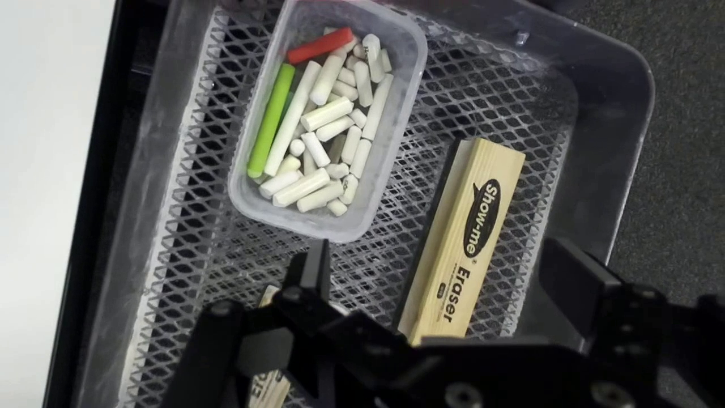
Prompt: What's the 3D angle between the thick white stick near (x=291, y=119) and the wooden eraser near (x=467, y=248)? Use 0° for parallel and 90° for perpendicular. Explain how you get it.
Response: Ends: upper (x=314, y=61); lower (x=268, y=174)
Axis, lower to upper (right, down, forward): [0.37, -0.93, 0.03]
Other ends: upper (x=504, y=145); lower (x=430, y=351)
Other axis, lower to upper: [0.33, -0.94, -0.03]
Result: 4°

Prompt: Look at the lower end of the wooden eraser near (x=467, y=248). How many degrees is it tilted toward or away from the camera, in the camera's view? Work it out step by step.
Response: Ends: lower (x=430, y=351); upper (x=504, y=145)
Axis, upper to lower (right, down, forward): [-0.33, 0.94, 0.03]
Result: away by 3°

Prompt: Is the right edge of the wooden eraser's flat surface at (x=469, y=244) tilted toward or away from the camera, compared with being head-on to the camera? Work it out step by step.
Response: Normal (right, down, forward): [0.18, 0.10, -0.98]
Result: away

